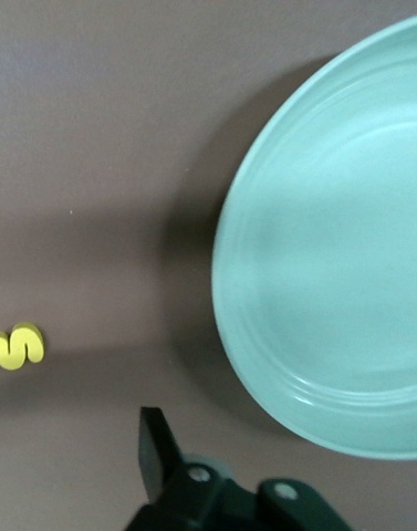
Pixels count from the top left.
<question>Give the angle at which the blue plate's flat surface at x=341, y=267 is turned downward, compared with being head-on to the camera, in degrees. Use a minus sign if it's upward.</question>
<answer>16</answer>
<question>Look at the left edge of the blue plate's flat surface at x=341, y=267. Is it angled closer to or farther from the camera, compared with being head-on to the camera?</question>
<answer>closer</answer>
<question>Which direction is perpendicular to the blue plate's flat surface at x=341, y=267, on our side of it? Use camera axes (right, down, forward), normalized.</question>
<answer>[0.37, 0.22, -0.90]</answer>
